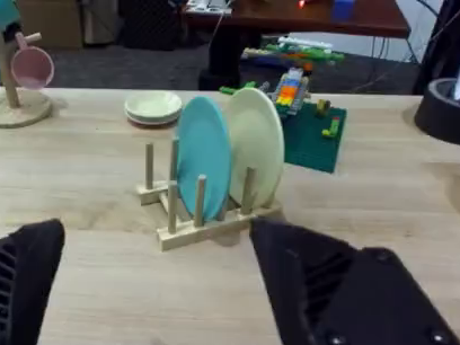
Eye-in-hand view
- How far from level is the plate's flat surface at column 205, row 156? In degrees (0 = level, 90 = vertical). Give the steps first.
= Normal (right, down, forward): [-0.87, 0.05, -0.48]
Up: [0.10, -0.80, -0.59]
Result: 81°.
